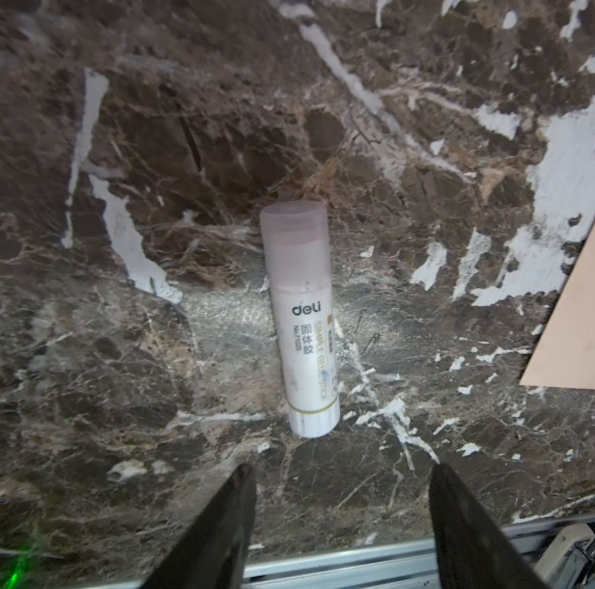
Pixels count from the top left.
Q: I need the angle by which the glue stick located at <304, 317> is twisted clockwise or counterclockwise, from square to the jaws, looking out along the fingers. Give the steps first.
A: Ends: upper <290, 201>; lower <317, 436>
Axis, lower to upper (right, down, forward): [-0.12, -0.90, -0.42]
Fingers: [0.11, -0.45, 0.89]
Result: 4° counterclockwise.
